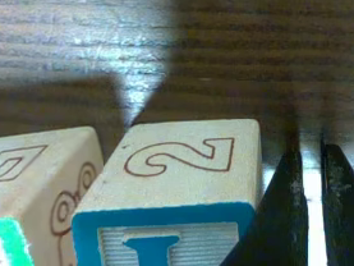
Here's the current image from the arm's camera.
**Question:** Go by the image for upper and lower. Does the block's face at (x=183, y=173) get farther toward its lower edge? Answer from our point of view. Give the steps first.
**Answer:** Normal (right, down, forward): [-0.13, -0.85, -0.50]
Result: no

